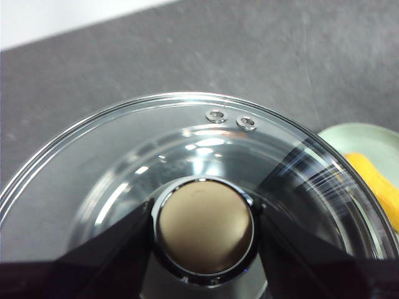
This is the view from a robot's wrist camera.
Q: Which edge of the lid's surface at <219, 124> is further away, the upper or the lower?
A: Upper
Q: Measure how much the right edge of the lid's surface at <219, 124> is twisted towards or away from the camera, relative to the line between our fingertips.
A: 1° away
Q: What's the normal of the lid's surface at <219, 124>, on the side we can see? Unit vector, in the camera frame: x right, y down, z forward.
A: x=-0.01, y=-0.47, z=-0.88
